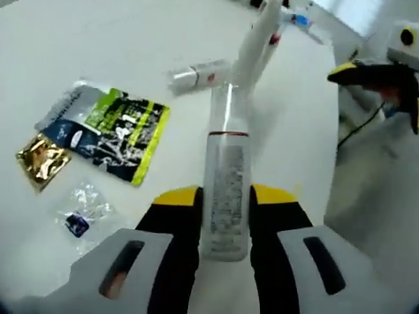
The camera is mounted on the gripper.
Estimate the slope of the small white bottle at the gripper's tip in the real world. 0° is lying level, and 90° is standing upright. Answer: 15 degrees
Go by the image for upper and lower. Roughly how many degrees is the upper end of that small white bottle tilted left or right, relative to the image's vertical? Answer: 3 degrees right
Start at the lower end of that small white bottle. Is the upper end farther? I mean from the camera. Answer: yes
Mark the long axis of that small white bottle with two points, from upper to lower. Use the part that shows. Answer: x=230, y=83 and x=221, y=260
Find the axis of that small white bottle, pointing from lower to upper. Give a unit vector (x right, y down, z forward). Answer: [0.07, -0.97, 0.24]
